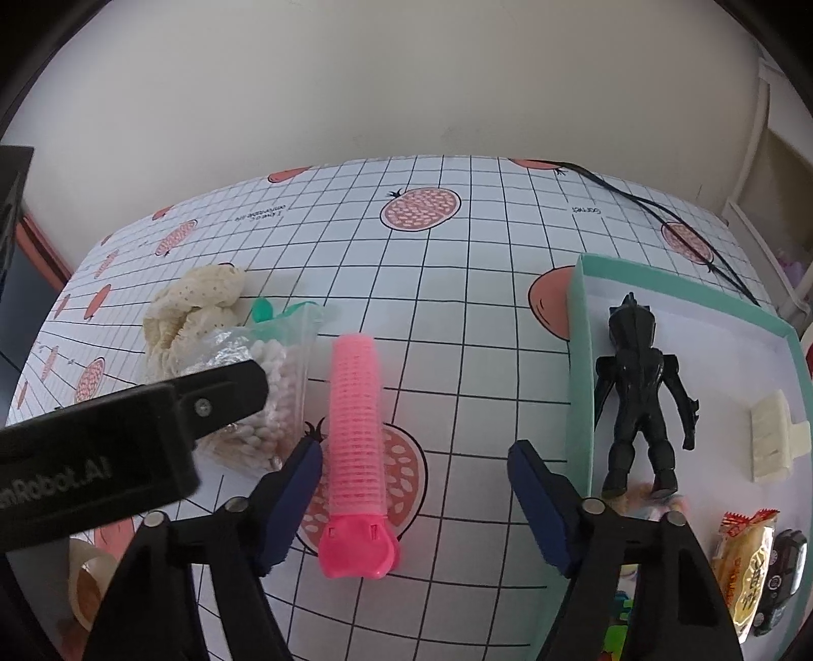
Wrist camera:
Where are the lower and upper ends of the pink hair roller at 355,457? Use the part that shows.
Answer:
362,579 and 355,334
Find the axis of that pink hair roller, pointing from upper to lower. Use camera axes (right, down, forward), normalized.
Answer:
[0.08, 0.77, -0.63]
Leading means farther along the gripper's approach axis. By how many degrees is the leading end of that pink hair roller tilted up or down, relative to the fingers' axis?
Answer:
Up by 41 degrees
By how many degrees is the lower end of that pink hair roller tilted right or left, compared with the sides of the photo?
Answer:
Right by 1 degree
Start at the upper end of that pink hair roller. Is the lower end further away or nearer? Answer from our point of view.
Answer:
Nearer
